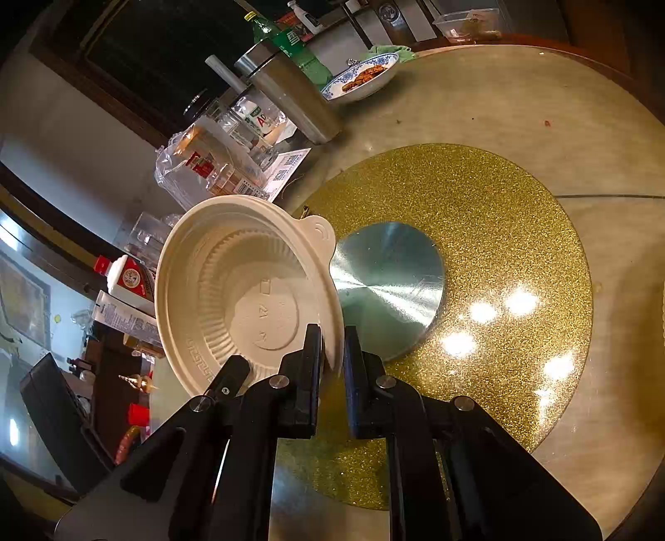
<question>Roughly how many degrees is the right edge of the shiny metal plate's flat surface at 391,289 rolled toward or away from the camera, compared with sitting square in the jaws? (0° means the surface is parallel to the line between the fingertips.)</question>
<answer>toward by 34°</answer>
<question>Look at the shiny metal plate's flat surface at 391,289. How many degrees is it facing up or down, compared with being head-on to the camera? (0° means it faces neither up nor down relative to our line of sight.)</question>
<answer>up by 24°</answer>
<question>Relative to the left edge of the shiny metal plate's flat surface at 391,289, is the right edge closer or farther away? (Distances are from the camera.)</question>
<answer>closer</answer>
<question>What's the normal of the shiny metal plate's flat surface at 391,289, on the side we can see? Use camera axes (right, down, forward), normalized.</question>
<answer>[-0.55, -0.43, -0.71]</answer>
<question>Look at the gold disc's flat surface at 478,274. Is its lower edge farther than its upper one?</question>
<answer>no</answer>
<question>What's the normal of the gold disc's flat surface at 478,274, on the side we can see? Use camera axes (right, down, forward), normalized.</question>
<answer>[-0.56, -0.44, -0.70]</answer>
